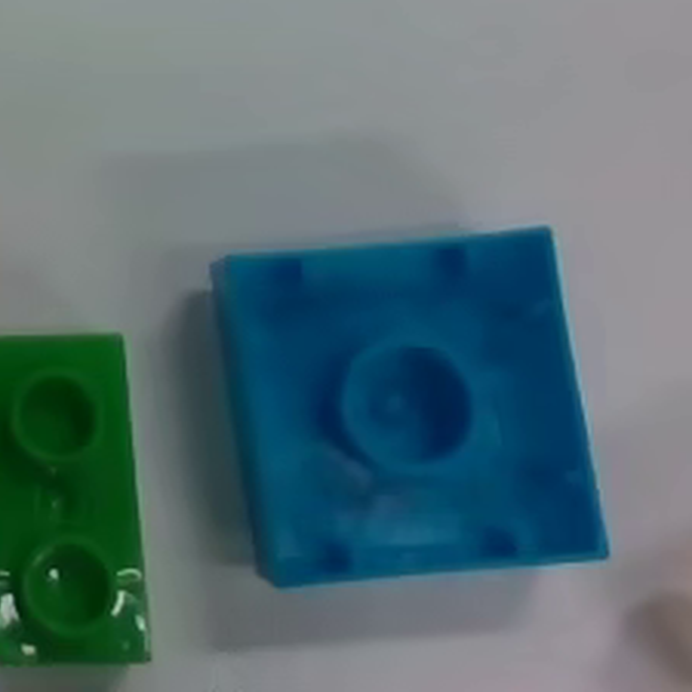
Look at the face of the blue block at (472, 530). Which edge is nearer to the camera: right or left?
Left.
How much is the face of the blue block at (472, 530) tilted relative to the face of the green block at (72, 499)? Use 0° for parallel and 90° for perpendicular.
4 degrees.
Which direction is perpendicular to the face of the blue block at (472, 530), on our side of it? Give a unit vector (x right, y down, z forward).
(0.21, -0.02, -0.98)
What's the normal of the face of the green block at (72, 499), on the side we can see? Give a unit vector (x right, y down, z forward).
(0.15, -0.05, -0.99)
